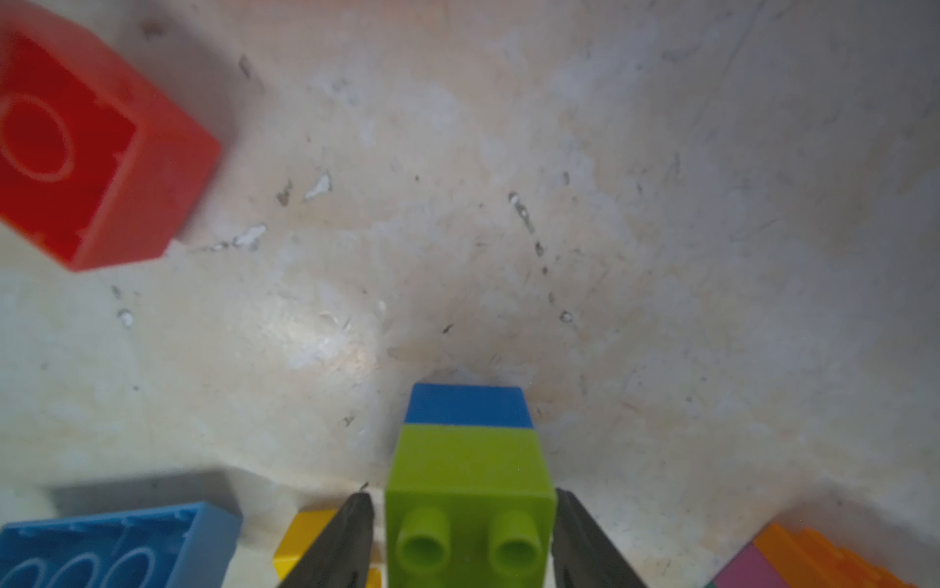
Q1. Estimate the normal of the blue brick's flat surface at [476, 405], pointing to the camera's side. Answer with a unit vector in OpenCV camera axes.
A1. (0.05, -0.93, -0.35)

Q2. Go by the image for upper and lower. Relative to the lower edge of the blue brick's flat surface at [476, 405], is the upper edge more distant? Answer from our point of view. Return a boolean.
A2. true

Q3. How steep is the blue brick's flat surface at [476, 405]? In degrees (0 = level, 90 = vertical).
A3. 84 deg

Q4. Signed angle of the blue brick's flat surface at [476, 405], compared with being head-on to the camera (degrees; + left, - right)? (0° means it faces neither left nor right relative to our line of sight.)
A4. -5

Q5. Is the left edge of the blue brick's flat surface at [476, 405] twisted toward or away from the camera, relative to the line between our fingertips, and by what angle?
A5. toward by 2 deg

